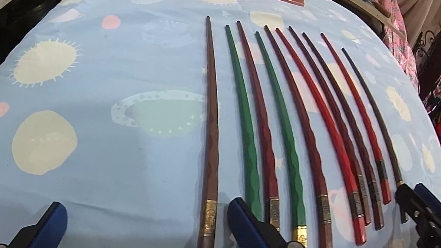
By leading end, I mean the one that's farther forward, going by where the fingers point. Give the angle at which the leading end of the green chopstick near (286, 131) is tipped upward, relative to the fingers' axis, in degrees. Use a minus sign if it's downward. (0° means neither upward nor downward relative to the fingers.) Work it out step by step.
Ends: upper (256, 31); lower (298, 234)
Axis, lower to upper (right, down, forward): [-0.03, -0.81, 0.59]
Fingers: [-0.33, -0.20, 0.92]
Result: 43

